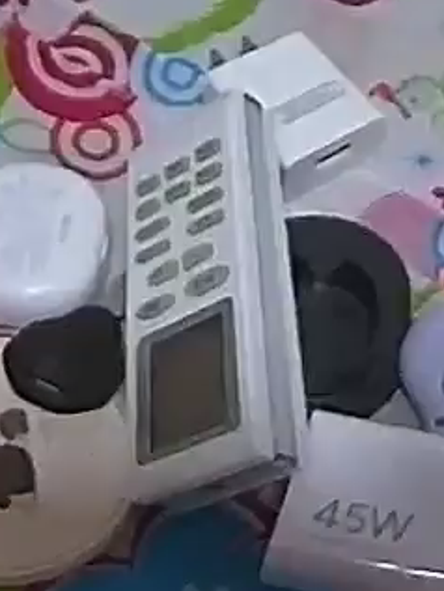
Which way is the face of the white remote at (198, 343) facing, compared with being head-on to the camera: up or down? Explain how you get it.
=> Normal (right, down, forward): [-0.67, -0.35, -0.66]
Result: Up
